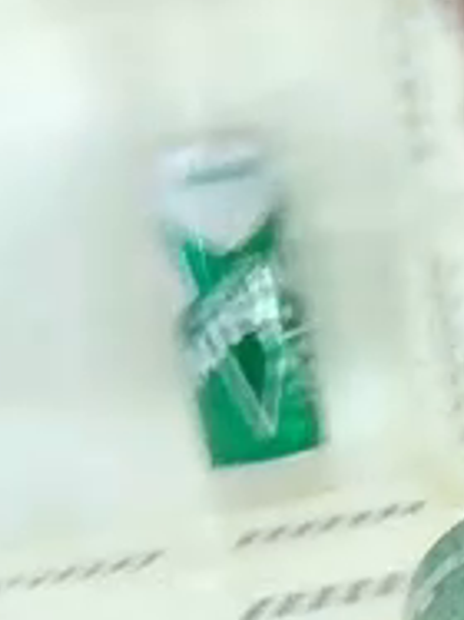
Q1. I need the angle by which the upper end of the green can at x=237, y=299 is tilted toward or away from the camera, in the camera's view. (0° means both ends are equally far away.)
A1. Toward by 5°.

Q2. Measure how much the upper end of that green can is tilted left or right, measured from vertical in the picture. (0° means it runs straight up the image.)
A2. Left by 11°.

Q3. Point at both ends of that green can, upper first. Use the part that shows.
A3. x=206, y=139 and x=271, y=457

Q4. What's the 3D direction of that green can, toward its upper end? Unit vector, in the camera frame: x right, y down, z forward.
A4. (-0.21, -0.97, -0.10)

